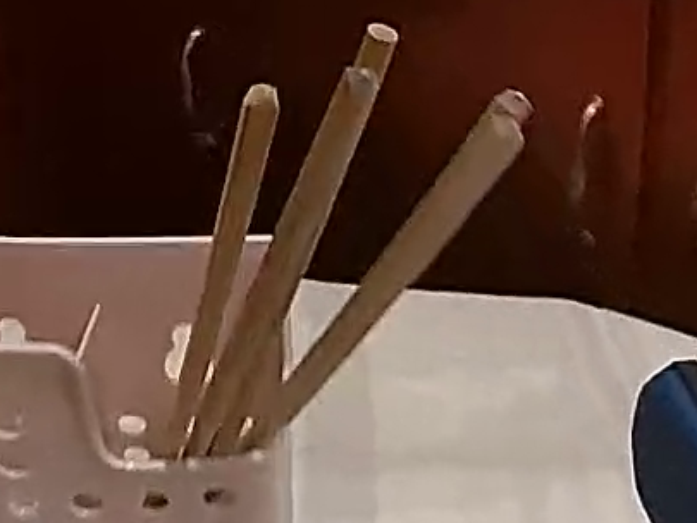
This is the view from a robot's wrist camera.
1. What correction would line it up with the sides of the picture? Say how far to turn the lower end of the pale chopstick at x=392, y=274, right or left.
turn it 39 deg right
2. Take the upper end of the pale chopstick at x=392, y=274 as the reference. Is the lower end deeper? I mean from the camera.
yes
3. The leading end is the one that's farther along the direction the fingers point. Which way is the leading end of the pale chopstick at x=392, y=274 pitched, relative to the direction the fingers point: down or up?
down
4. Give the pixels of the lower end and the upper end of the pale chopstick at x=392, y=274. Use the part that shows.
x=252, y=444 and x=527, y=100
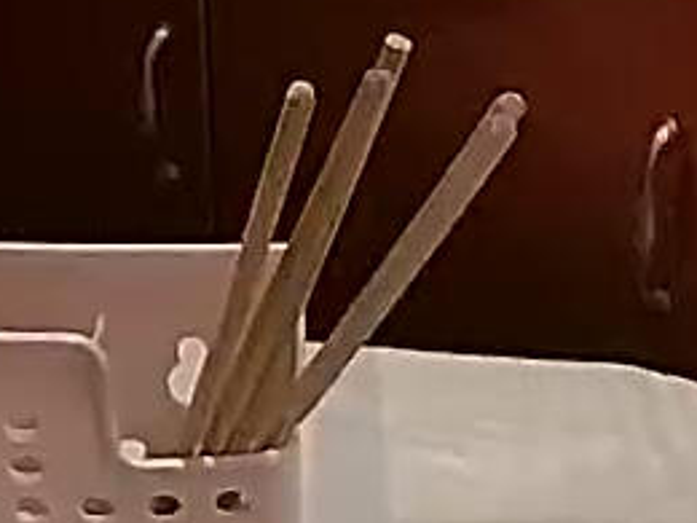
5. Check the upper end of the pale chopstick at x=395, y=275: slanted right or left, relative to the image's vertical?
right
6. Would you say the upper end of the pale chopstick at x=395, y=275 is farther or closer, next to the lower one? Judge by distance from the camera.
closer
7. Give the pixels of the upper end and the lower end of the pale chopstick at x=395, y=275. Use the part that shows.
x=522, y=97 and x=266, y=451
